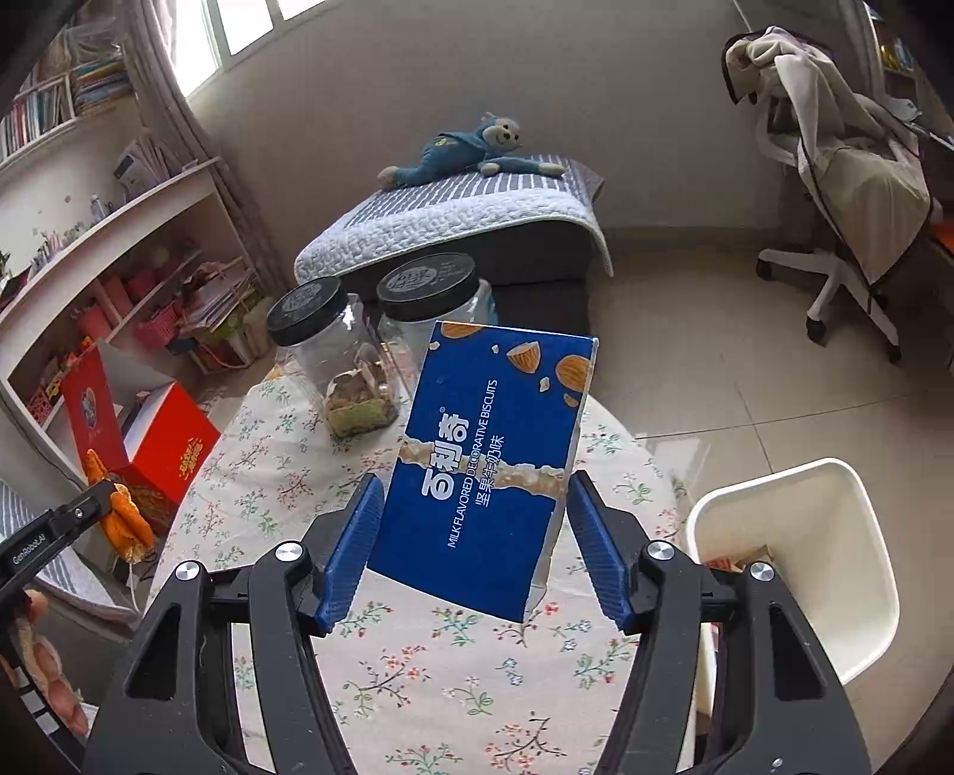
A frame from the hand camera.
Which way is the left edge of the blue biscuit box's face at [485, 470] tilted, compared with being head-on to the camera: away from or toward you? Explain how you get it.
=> Normal (right, down, forward): [-0.25, -0.26, -0.93]
Result: away
